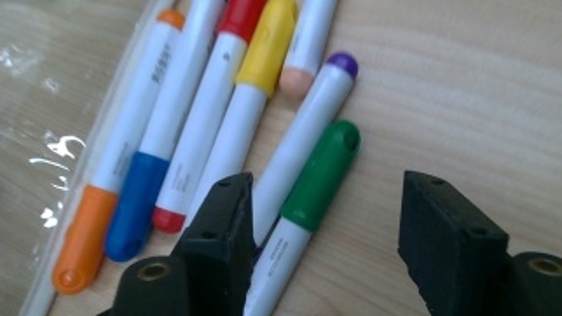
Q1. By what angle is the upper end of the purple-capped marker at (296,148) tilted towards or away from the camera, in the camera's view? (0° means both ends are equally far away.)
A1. 10 degrees away from the camera.

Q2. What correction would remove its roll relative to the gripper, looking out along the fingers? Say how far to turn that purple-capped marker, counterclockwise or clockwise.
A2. Turn it 31 degrees counterclockwise.

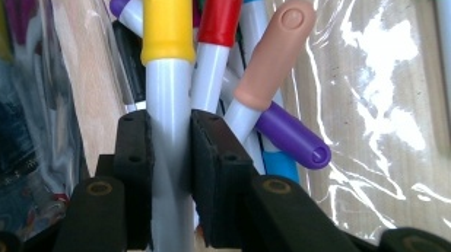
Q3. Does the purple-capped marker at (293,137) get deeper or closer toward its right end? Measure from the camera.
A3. Deeper.

